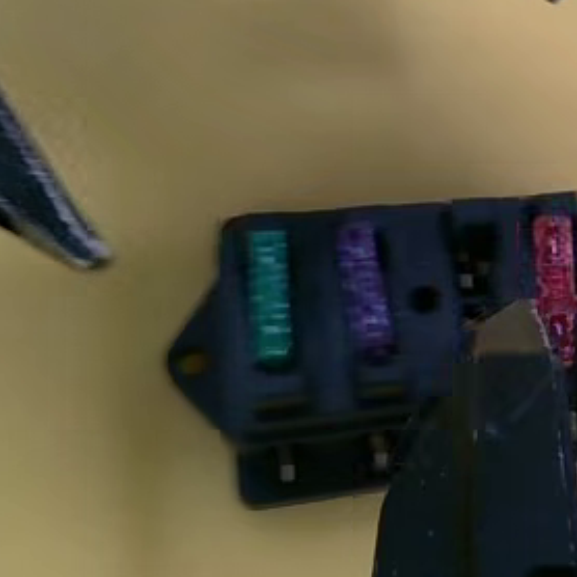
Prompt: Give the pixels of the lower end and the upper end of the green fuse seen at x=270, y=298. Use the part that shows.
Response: x=273, y=367 and x=266, y=230

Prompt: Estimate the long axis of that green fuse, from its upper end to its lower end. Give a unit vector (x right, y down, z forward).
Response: (0.06, 0.93, -0.37)

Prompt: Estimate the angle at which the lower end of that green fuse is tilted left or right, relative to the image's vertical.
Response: 3 deg right

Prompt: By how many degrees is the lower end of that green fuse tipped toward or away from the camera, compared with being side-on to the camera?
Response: 22 deg toward

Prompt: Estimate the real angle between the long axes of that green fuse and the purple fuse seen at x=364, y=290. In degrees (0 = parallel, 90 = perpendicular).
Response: 4 deg

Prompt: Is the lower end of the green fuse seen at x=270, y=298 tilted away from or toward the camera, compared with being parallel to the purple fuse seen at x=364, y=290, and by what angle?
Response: 1 deg toward

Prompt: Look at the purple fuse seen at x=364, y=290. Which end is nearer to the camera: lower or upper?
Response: lower

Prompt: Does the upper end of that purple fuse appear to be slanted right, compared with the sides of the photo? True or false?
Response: false

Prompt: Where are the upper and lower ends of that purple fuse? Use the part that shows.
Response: x=353, y=222 and x=376, y=359

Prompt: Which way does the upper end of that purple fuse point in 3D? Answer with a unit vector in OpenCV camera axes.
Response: (-0.12, -0.93, 0.35)

